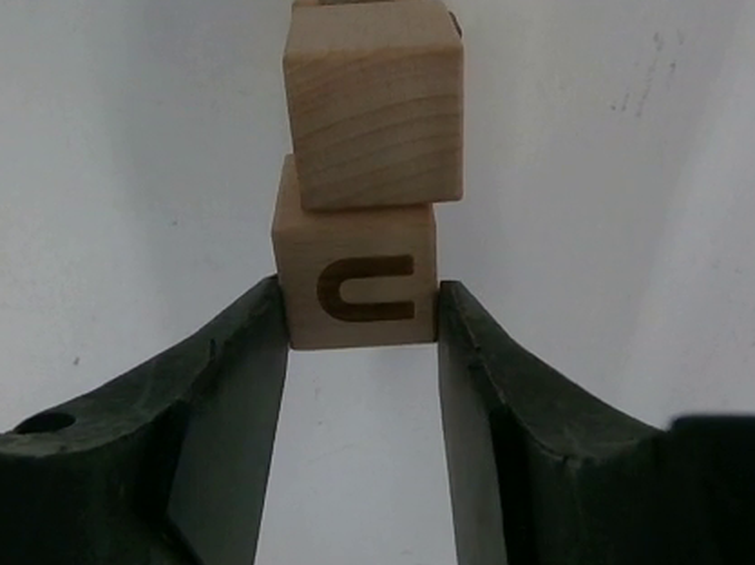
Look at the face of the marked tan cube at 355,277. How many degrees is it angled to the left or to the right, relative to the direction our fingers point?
4 degrees right.

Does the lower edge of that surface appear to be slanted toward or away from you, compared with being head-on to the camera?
Away.

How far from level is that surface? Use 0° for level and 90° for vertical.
1 degree.

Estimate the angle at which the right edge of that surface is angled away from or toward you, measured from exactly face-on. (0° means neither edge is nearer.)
1 degree away.

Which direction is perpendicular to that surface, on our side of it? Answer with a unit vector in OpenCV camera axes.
x=0.04, y=0.62, z=-0.78

